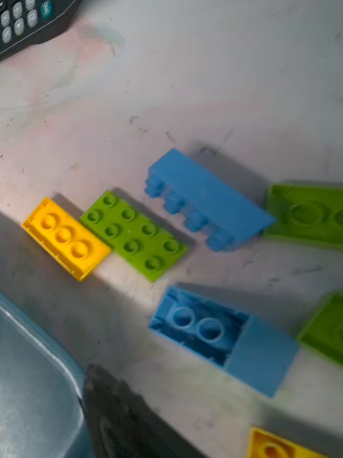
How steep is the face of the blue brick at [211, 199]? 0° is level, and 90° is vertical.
0 degrees.
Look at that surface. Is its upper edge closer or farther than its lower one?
Farther.
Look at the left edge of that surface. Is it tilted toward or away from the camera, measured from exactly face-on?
Toward.
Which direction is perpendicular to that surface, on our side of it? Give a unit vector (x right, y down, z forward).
[0.10, -0.26, -0.96]
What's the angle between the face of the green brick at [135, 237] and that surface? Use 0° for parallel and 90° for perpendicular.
1 degree.
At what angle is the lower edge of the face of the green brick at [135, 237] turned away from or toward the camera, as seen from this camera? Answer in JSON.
{"direction": "toward", "degrees": 14}
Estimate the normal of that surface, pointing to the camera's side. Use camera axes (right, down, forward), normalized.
[0.11, -0.27, -0.96]
